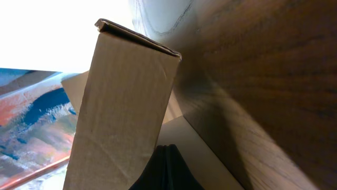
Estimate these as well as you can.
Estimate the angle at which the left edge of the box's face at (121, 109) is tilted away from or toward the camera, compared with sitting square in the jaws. 9 degrees toward the camera
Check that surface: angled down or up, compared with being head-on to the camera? down
